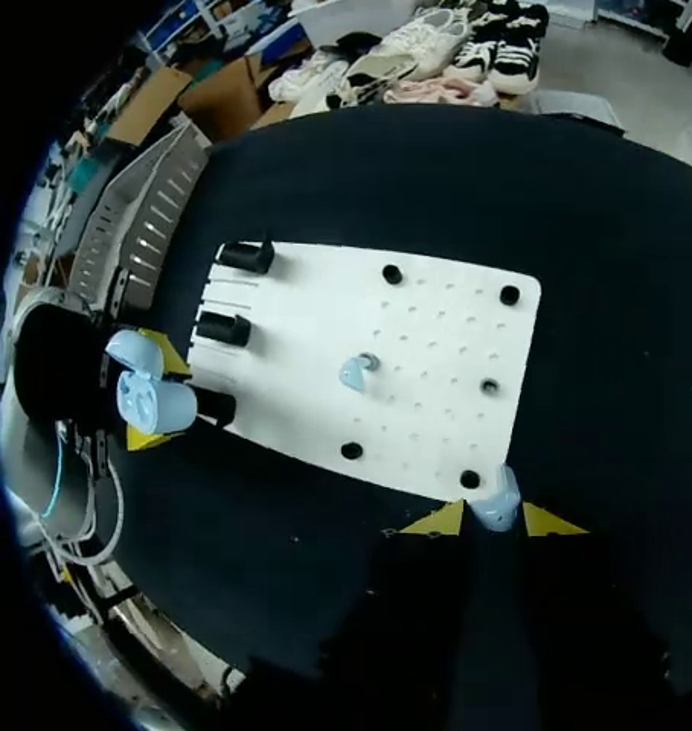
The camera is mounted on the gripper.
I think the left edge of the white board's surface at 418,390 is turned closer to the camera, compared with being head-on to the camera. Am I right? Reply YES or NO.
NO
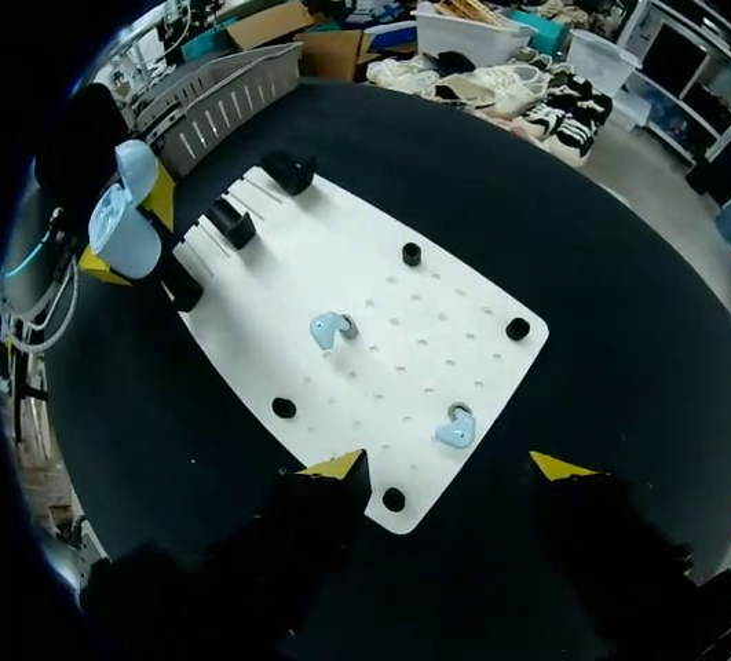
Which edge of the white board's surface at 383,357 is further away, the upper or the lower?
The upper edge
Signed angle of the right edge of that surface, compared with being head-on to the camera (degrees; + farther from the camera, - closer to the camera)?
-6
